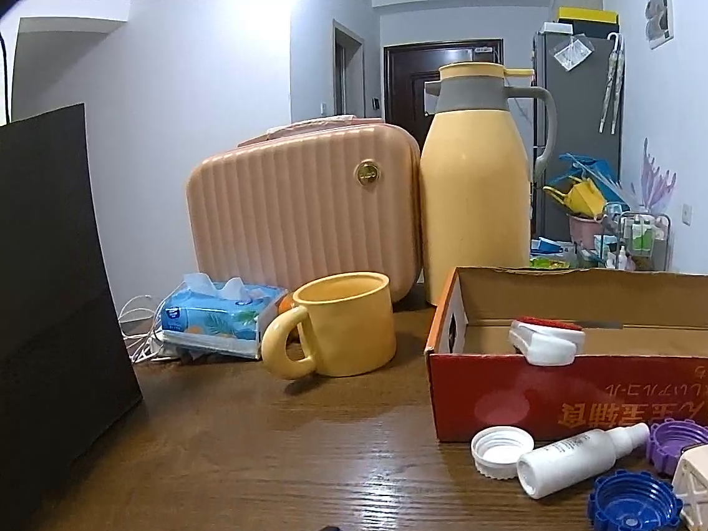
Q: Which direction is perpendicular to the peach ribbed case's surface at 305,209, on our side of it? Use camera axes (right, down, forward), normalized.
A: (-0.23, 0.24, -0.94)
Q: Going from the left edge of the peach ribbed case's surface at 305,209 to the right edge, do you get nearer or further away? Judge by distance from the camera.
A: Nearer.
